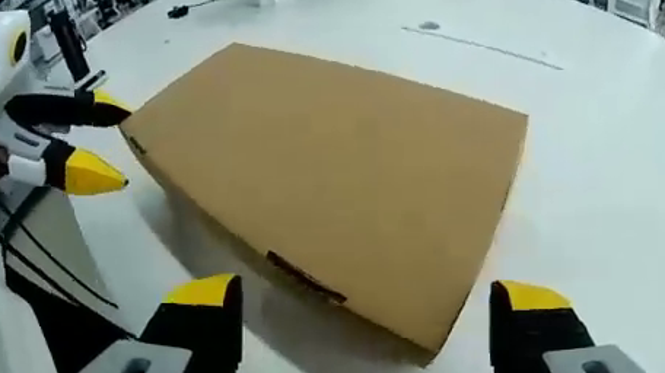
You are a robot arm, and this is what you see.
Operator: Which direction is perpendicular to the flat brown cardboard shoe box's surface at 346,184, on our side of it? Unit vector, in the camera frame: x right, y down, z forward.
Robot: (-0.16, -0.62, -0.76)
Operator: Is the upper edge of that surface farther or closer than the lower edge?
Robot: farther
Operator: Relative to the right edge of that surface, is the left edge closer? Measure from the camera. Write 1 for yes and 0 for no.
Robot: 0
